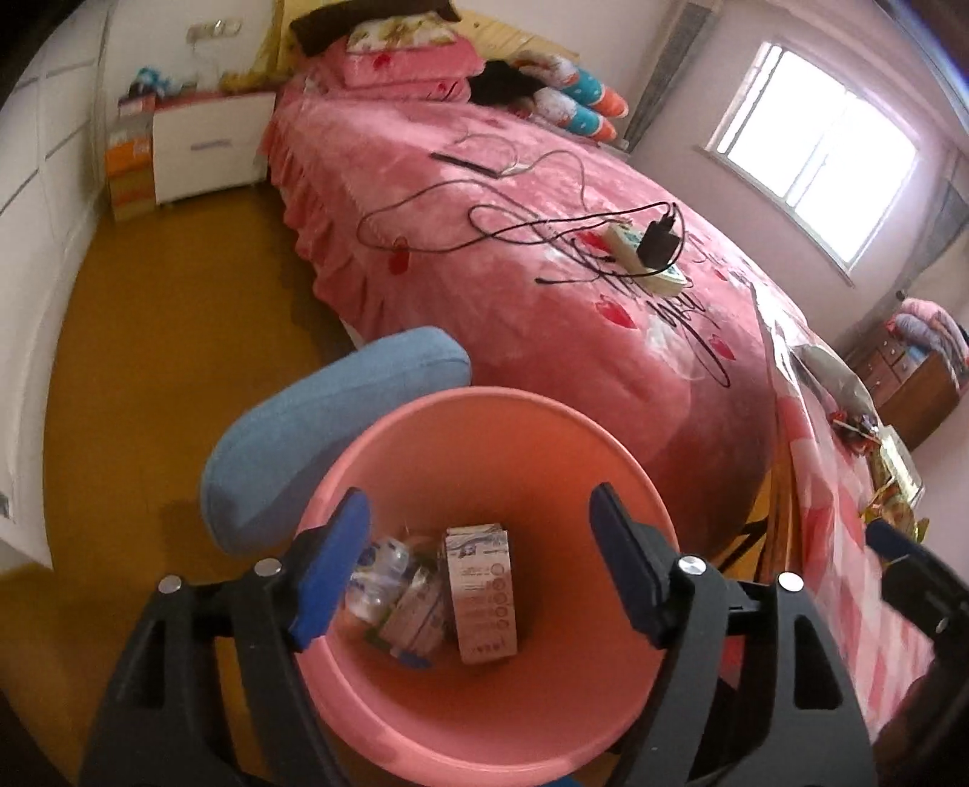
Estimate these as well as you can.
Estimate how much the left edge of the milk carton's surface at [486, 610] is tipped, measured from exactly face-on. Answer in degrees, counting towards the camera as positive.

5

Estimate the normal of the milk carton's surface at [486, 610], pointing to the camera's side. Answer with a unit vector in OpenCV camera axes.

x=0.08, y=-0.17, z=-0.98

